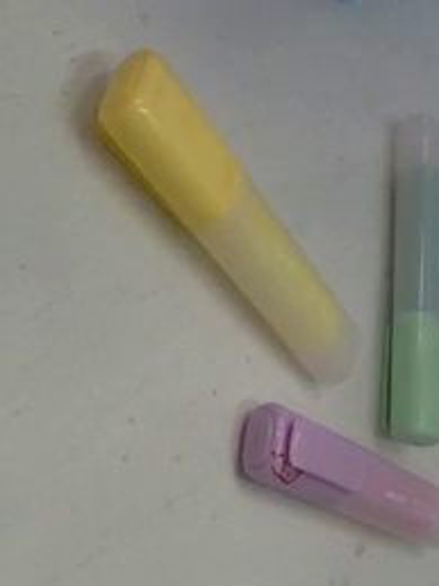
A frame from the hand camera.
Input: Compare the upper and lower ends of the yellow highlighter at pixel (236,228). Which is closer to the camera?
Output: The upper end.
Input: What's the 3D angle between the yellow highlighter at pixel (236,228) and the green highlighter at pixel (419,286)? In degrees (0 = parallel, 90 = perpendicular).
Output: 68 deg.
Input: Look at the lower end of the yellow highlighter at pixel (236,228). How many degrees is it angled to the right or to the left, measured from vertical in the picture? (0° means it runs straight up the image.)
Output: To the right by 38 deg.
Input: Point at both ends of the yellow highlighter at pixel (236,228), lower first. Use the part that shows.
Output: (349,372) and (113,72)
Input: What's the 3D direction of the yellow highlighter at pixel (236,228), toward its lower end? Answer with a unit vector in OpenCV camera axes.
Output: (0.55, 0.61, 0.57)
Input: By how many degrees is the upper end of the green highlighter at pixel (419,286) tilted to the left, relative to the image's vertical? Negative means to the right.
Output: 0
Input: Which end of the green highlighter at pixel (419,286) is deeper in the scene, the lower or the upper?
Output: The upper end.
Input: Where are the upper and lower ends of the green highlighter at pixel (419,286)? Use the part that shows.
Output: (420,114) and (417,444)
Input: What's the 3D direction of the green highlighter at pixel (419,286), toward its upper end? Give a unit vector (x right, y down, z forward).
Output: (0.02, -0.94, 0.33)
